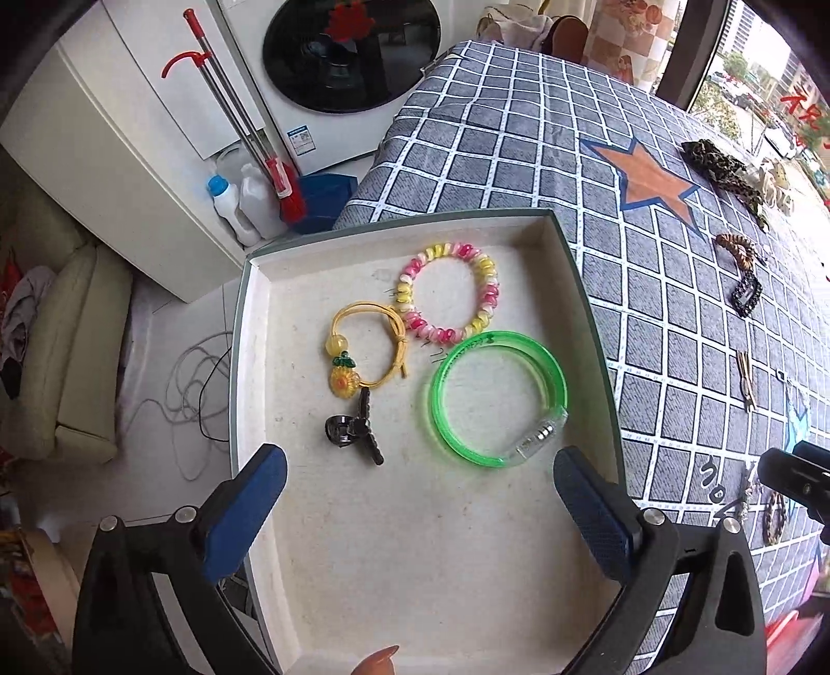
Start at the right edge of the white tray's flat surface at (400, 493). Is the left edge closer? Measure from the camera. No
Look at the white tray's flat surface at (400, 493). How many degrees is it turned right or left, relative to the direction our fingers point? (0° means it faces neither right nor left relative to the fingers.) Left by 7 degrees
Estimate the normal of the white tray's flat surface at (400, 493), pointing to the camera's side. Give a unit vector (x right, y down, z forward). x=-0.10, y=-0.33, z=-0.94
